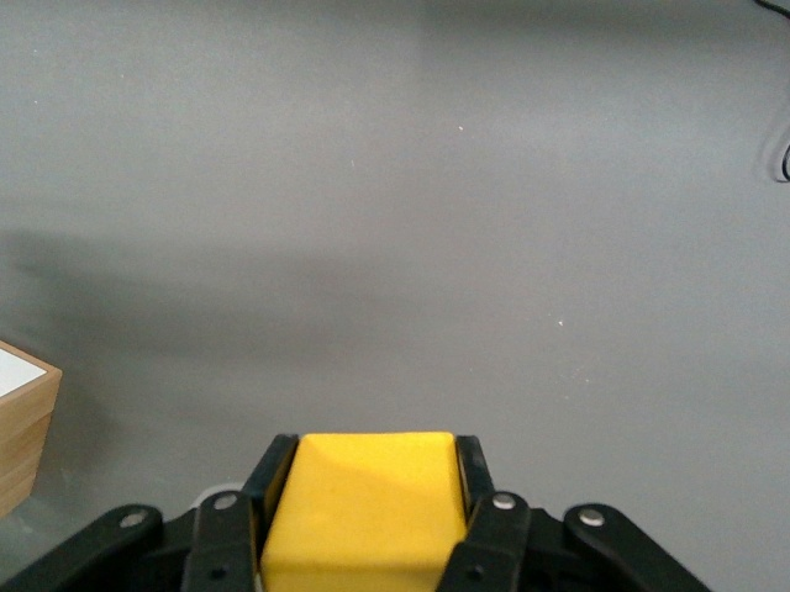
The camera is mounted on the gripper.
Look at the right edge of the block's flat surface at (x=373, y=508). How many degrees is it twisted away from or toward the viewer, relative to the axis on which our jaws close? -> toward the viewer by 1°
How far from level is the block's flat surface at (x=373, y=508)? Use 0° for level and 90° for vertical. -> 88°
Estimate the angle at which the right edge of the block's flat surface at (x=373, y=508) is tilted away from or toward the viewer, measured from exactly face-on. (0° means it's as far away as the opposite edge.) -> toward the viewer by 5°
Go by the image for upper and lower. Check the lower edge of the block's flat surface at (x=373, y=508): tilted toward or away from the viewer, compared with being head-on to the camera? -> toward the viewer
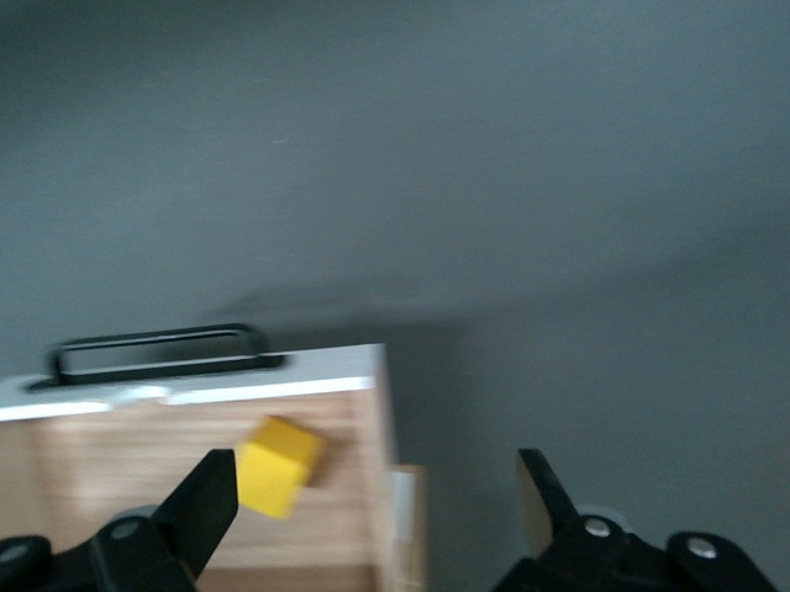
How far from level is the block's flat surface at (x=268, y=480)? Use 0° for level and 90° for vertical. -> 9°
